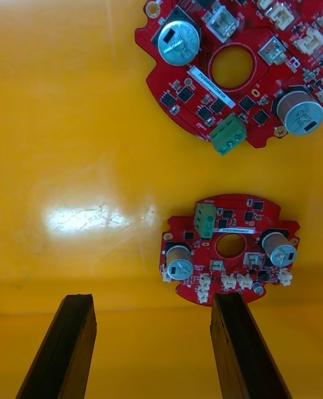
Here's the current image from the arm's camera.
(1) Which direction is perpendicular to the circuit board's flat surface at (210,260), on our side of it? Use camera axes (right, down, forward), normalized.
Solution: x=0.05, y=0.42, z=-0.91
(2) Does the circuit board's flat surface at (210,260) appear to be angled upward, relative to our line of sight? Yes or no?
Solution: no
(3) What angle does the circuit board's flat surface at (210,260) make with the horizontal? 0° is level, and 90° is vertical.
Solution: 11°
